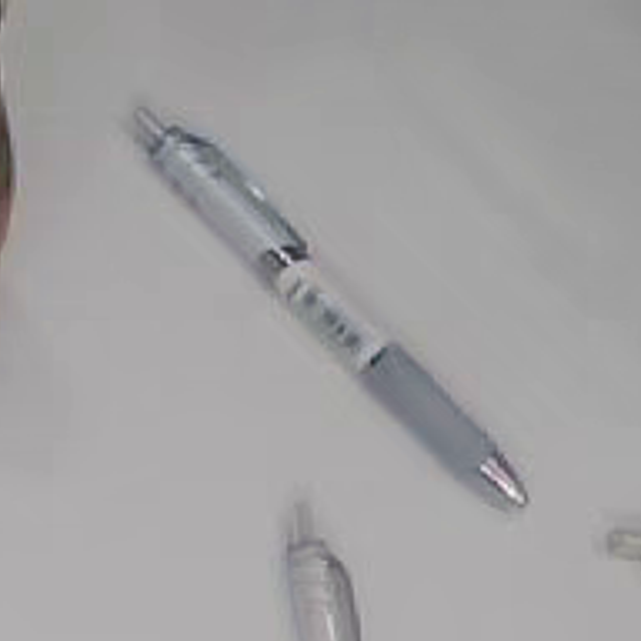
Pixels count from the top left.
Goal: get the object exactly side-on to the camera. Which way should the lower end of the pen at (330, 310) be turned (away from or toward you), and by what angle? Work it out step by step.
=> Ends: lower (518, 509); upper (141, 108)
Axis, upper to lower (right, down, forward): x=0.68, y=0.72, z=-0.11
Result: turn it away from me by 7°
